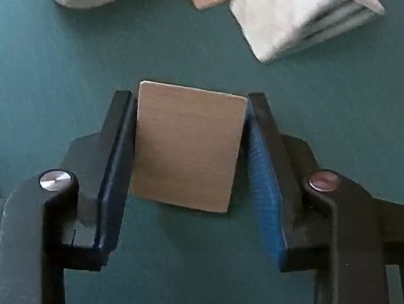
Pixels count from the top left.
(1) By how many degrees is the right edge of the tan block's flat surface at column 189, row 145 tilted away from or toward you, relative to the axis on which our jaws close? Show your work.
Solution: Normal (right, down, forward): (-0.06, 0.43, -0.90)
Line between the fingertips: (1.00, 0.00, 0.03)
Result: 5° toward me.
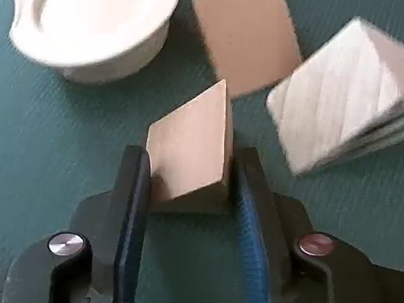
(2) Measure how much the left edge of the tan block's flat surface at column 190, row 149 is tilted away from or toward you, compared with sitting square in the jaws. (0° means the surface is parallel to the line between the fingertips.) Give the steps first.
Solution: Normal (right, down, forward): (-0.66, -0.31, -0.68)
Line between the fingertips: (1.00, 0.00, 0.03)
Result: 43° away from me.
